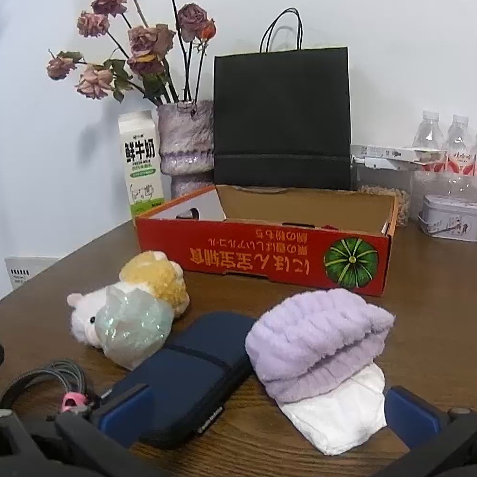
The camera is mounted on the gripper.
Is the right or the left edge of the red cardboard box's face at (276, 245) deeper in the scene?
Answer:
the left edge
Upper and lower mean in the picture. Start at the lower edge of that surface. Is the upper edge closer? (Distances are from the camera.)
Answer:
yes
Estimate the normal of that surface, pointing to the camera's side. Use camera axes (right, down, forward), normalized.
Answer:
(-0.42, 0.36, -0.83)
